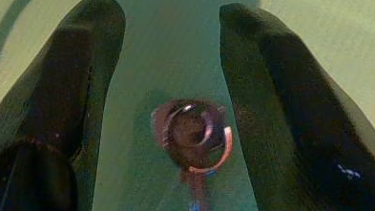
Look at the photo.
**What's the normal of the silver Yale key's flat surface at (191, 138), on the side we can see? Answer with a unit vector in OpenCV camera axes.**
[-0.04, -0.02, -1.00]

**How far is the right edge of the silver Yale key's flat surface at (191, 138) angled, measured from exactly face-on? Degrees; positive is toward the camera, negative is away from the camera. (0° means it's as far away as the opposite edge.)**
2

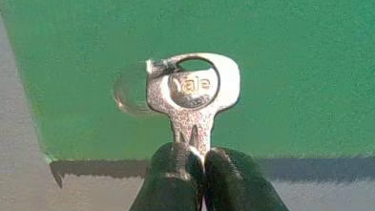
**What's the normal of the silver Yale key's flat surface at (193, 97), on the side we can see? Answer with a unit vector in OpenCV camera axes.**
[-0.01, -0.55, -0.83]

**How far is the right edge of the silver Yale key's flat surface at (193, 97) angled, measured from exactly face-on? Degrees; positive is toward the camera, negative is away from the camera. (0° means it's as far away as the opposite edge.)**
0

